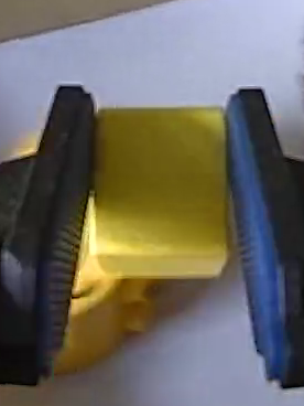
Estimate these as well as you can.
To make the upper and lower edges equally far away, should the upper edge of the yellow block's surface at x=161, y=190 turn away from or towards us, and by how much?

Turn it away from us by 1°

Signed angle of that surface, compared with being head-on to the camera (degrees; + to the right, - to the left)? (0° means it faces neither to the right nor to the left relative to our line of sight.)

1

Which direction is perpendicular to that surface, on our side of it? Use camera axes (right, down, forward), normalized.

(0.01, 0.03, -1.00)

